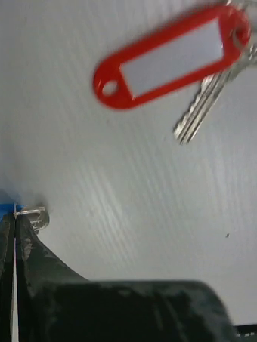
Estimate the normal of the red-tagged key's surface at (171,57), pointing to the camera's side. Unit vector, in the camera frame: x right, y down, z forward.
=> x=0.11, y=0.69, z=-0.72
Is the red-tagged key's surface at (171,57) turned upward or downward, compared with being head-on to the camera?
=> Downward
